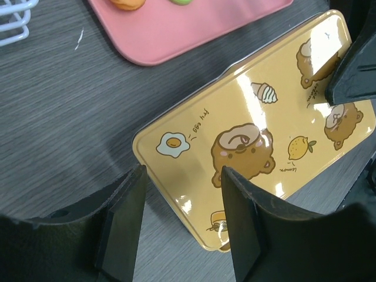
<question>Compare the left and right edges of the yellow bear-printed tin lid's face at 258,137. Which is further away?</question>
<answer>right</answer>
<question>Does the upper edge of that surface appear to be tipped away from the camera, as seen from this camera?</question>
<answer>no</answer>
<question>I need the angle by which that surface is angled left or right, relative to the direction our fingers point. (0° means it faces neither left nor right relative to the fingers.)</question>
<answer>13° right</answer>
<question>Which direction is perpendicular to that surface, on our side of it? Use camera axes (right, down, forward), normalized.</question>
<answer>(0.19, 0.23, -0.96)</answer>
